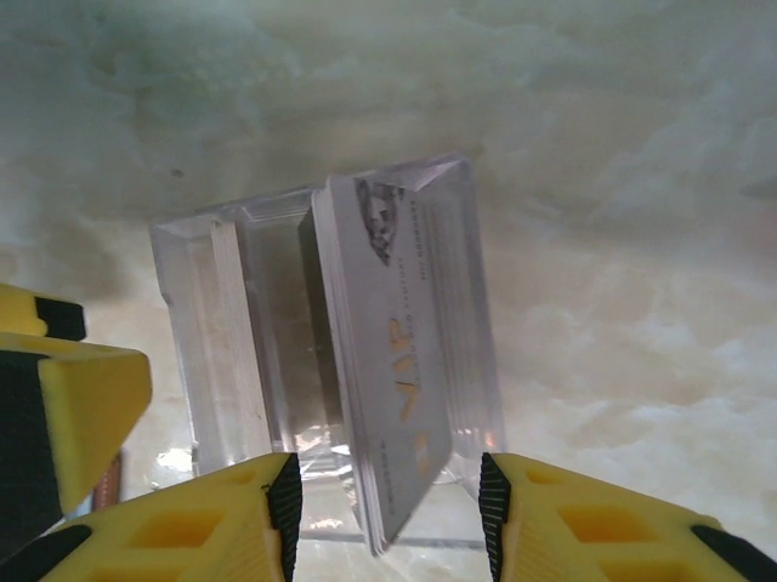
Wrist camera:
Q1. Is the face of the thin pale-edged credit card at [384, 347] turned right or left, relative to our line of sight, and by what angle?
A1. 60 degrees right

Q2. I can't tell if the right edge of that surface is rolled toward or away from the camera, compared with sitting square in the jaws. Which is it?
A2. away

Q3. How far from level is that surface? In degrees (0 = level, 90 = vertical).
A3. 70 degrees

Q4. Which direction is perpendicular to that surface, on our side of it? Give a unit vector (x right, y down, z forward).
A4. x=0.87, y=-0.11, z=-0.49

